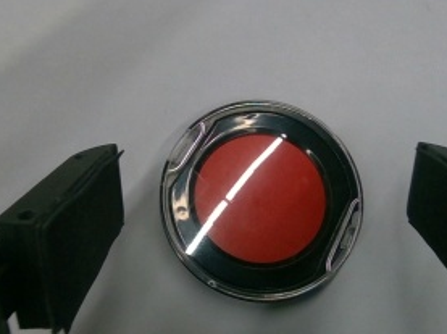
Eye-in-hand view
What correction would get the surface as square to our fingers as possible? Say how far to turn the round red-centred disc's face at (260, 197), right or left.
Turn it 5° left

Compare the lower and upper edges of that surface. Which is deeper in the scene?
Upper

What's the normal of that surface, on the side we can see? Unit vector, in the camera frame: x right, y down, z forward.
x=0.05, y=-0.31, z=-0.95

